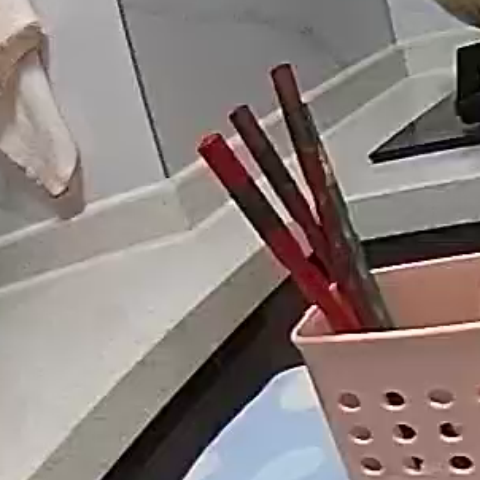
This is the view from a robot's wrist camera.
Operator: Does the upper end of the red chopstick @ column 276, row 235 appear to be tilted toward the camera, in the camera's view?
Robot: yes
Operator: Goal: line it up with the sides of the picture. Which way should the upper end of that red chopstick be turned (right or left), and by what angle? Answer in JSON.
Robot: {"turn": "right", "degrees": 37}
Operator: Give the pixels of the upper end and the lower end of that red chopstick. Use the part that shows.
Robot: column 203, row 136 and column 351, row 334
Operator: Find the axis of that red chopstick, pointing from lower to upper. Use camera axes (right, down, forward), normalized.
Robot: [-0.60, -0.73, -0.33]
